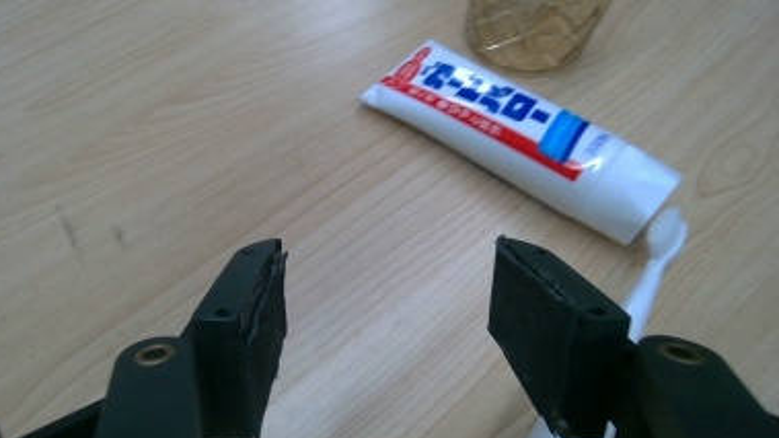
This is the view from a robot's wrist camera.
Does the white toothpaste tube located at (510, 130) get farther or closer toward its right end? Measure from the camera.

closer

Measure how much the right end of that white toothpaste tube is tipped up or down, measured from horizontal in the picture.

down by 29°

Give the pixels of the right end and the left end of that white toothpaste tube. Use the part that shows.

(654, 211) and (380, 58)

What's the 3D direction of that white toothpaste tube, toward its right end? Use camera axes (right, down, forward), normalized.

x=0.73, y=0.56, z=-0.40

